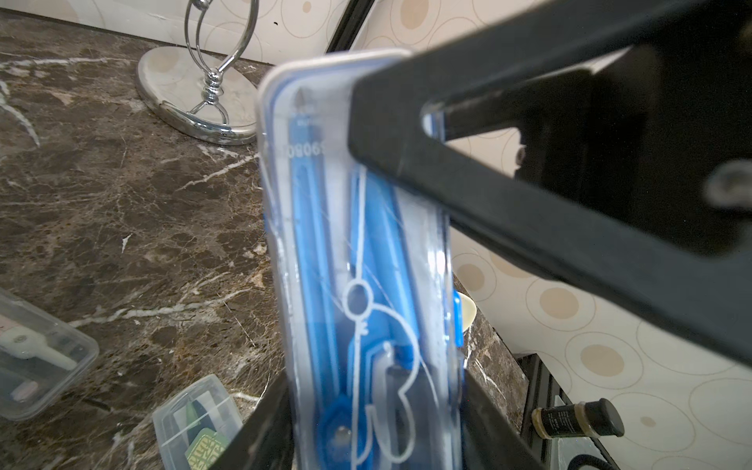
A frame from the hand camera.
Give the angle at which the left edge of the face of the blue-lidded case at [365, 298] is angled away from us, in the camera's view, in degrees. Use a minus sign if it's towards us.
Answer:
2
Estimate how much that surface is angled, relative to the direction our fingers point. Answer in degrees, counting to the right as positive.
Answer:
-1
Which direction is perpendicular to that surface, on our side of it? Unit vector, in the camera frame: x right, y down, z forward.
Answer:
(0.00, 0.02, -1.00)
